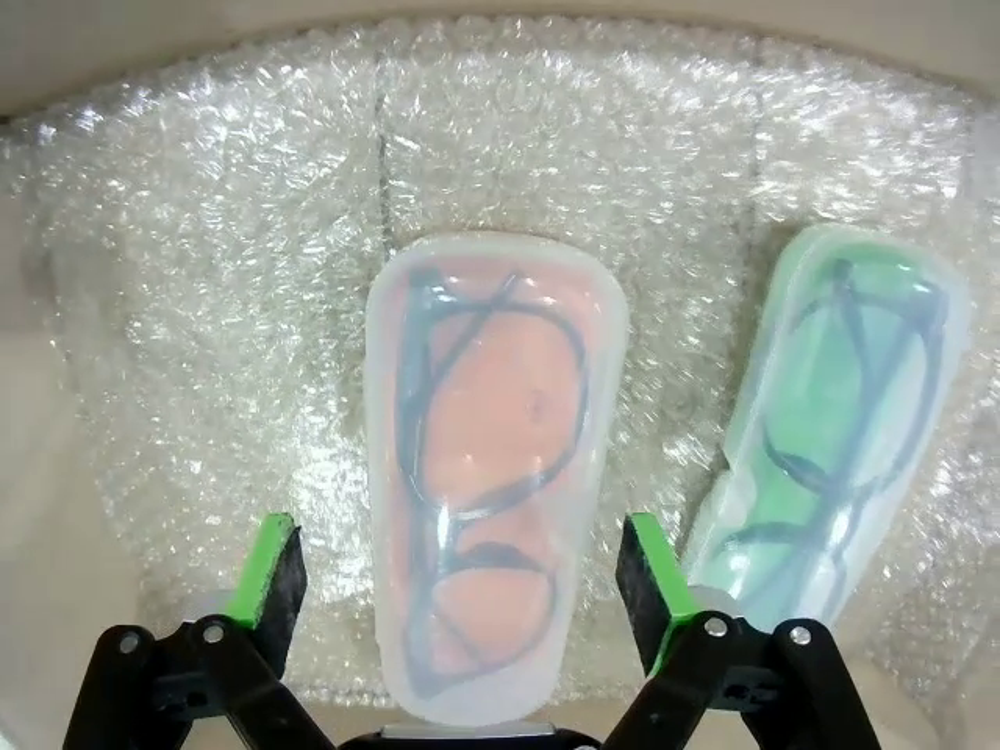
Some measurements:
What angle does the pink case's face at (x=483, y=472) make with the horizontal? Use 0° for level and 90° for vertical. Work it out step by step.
Normal (right, down, forward): (-0.02, 0.37, -0.93)
Up: (-0.02, 0.37, -0.93)
Result: 0°

